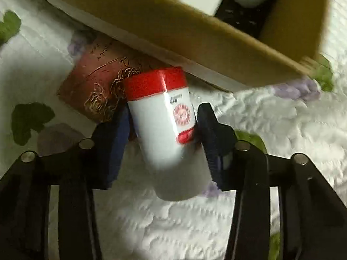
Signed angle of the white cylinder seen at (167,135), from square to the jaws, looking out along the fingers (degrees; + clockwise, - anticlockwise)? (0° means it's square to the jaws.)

-13

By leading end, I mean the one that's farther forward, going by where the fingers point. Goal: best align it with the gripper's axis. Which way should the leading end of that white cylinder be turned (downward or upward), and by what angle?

turn it down by 67 degrees

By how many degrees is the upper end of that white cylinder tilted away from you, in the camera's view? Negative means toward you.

-17

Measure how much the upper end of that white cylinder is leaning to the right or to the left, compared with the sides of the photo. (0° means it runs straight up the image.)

left by 13 degrees

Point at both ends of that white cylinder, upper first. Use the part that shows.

(154,70) and (182,199)

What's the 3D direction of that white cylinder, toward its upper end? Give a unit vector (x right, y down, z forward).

(-0.20, -0.95, -0.24)

